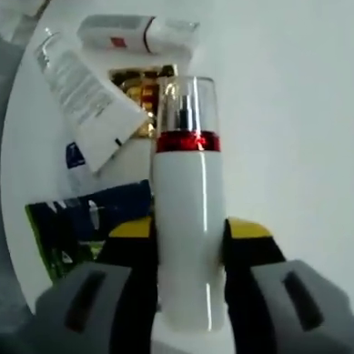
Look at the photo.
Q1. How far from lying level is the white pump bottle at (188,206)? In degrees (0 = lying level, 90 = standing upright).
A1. 5 degrees

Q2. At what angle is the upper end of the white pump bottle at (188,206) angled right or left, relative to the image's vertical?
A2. 3 degrees left

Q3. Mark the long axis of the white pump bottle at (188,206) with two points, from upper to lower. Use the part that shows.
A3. (182,75) and (196,331)

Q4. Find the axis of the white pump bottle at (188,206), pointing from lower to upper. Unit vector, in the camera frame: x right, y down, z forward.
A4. [-0.04, -0.99, 0.09]

